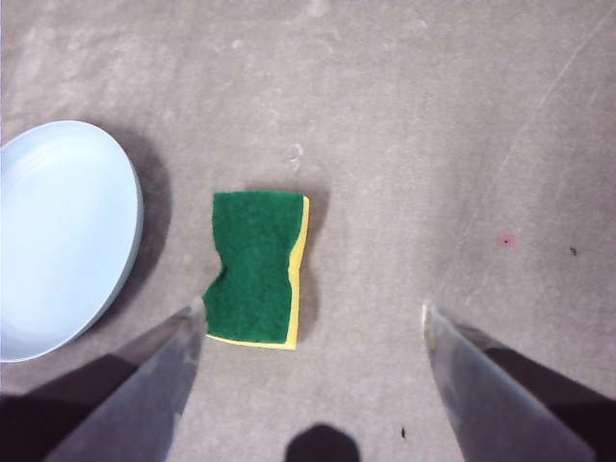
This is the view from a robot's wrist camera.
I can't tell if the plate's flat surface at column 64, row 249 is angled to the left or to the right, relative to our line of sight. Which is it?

To the left

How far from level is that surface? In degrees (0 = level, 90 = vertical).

0°

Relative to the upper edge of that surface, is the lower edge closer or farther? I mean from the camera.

Closer

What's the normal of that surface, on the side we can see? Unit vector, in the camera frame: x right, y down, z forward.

[-0.30, -0.26, -0.92]

